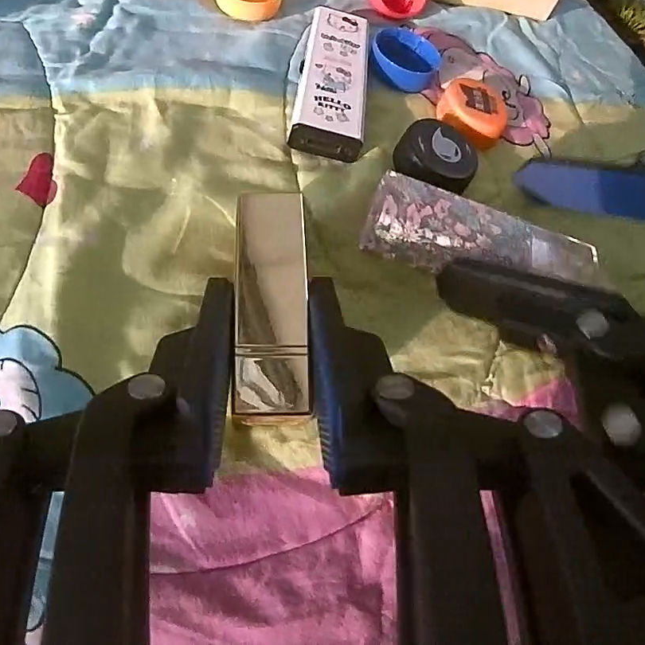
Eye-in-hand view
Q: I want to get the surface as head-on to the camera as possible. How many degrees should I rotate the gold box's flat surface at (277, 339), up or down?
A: turn it 11° down
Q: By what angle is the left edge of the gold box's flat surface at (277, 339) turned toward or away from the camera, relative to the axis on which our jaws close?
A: 1° toward
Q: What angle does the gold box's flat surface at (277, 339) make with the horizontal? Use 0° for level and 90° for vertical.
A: 12°
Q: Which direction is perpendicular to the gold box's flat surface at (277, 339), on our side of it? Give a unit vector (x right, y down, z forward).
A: (0.13, -0.23, -0.96)
